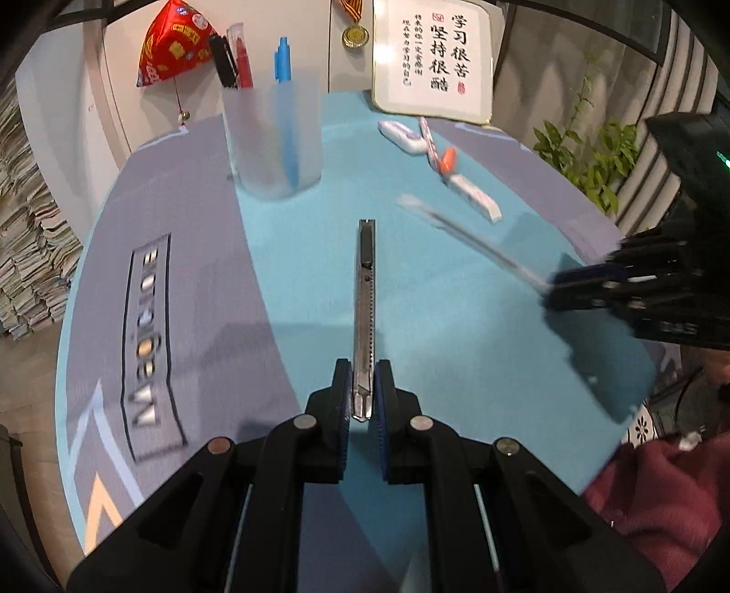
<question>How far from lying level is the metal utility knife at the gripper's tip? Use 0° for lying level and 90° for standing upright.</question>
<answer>2 degrees</answer>
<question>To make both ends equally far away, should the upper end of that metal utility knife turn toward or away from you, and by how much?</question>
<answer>turn it 31 degrees toward me</answer>
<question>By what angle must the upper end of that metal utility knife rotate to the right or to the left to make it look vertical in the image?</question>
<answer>turn it 1 degree left</answer>
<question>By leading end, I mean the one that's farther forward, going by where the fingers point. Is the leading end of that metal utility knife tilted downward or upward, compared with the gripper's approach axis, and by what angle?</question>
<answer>43 degrees up</answer>
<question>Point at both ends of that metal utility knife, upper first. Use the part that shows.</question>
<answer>(x=366, y=219) and (x=363, y=422)</answer>
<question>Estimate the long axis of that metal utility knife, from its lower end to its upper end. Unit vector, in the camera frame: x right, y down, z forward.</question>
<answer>x=0.01, y=-0.85, z=0.53</answer>
